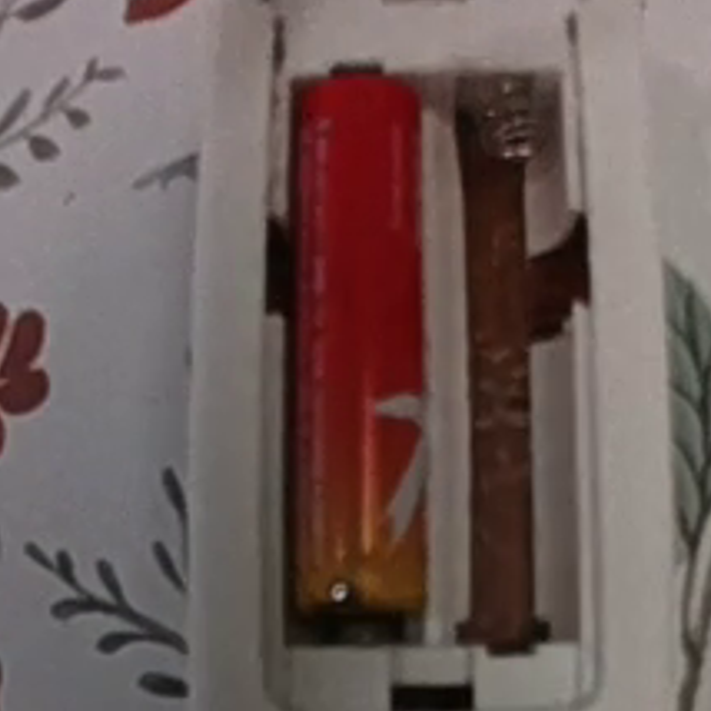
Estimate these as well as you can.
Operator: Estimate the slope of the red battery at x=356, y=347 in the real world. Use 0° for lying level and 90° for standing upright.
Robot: 0 degrees
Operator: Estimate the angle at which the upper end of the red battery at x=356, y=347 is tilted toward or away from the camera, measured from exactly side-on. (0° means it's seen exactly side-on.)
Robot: away by 18 degrees
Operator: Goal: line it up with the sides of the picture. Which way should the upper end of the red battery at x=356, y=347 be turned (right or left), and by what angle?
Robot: turn it right by 1 degree
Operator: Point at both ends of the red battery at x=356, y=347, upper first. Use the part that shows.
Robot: x=353, y=74 and x=361, y=620
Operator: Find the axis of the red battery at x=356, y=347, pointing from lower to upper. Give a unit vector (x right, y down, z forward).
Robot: [-0.02, -0.96, 0.28]
